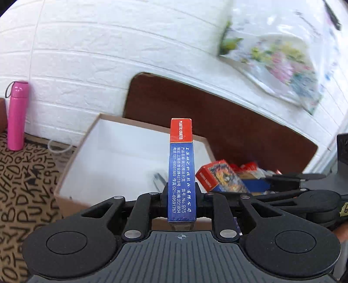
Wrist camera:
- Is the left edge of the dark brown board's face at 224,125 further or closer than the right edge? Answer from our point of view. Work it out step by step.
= Normal (right, down, forward): x=0.10, y=0.54, z=-0.83
Result: Closer.
